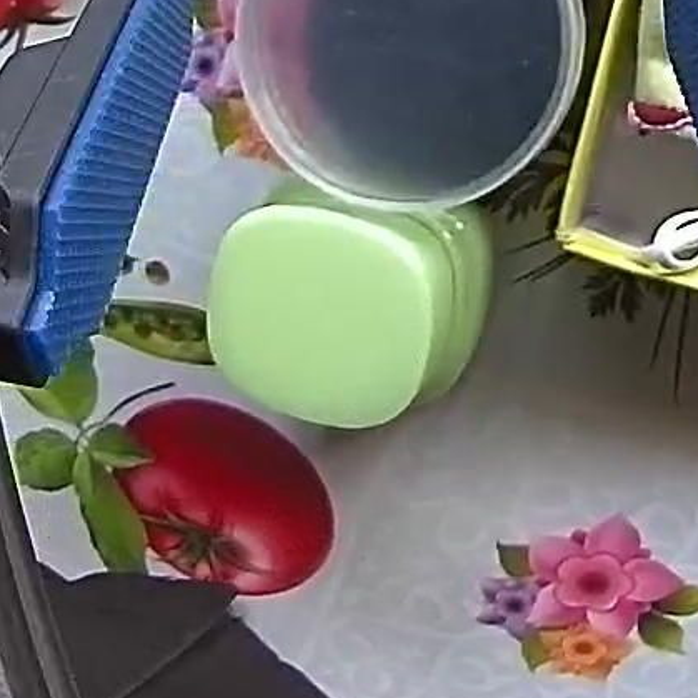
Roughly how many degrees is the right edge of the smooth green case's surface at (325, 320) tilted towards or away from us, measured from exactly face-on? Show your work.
Normal (right, down, forward): [-0.33, 0.27, -0.90]
Result: 21° towards us
